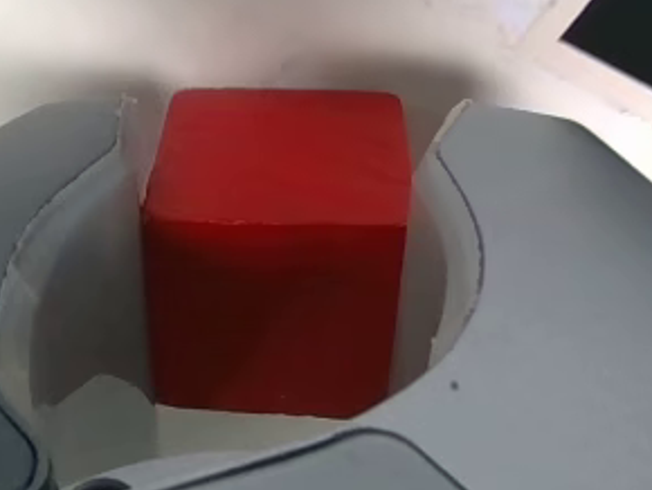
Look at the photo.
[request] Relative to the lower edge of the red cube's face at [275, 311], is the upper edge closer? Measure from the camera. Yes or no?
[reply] Yes
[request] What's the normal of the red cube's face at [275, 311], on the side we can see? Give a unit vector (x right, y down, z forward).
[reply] (0.02, 0.51, -0.86)
